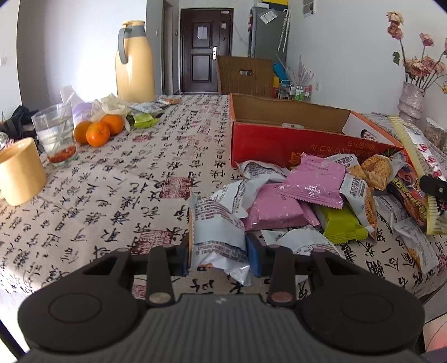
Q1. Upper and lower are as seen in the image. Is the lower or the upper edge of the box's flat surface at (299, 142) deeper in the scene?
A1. Lower.

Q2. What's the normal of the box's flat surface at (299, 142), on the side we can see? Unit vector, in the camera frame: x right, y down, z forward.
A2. (-0.02, 0.59, -0.81)

